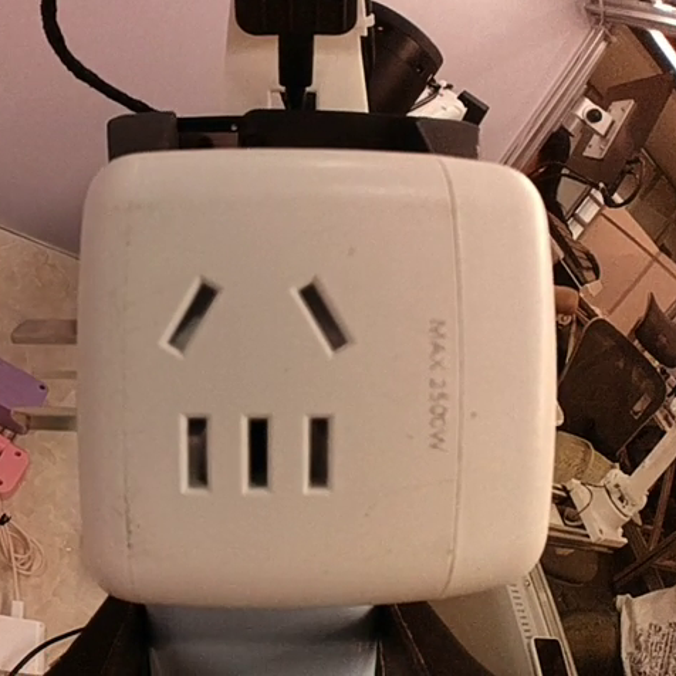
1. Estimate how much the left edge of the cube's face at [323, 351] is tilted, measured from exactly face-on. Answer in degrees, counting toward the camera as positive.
7
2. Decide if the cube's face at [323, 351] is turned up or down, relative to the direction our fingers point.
up
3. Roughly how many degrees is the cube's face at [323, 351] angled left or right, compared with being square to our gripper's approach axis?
0 degrees
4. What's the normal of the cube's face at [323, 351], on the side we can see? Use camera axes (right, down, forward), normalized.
x=0.16, y=-0.02, z=-0.99
